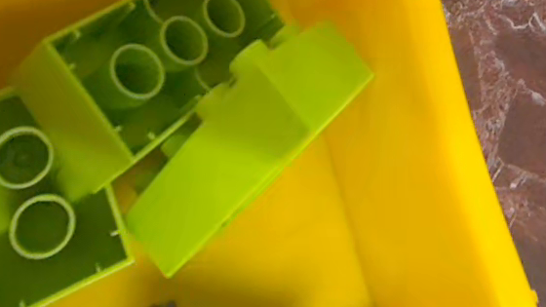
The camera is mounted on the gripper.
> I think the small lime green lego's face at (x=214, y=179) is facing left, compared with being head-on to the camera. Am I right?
Yes
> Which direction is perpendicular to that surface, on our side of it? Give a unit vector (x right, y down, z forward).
[-0.44, 0.31, -0.84]
